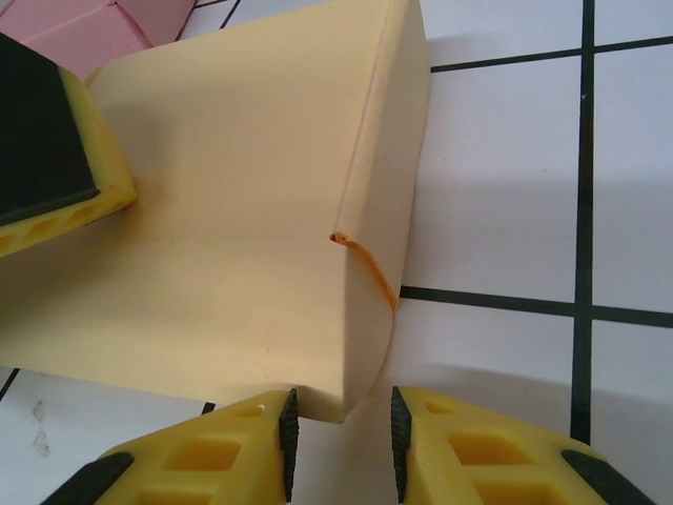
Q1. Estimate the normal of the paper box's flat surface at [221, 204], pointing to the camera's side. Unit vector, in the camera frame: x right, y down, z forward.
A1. [-0.35, -0.44, -0.83]

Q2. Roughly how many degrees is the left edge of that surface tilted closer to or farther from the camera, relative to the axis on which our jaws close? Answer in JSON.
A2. {"direction": "farther", "degrees": 19}

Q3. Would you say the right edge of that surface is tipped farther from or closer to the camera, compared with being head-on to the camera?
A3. closer

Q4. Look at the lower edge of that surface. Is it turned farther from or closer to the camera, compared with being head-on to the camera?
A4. closer

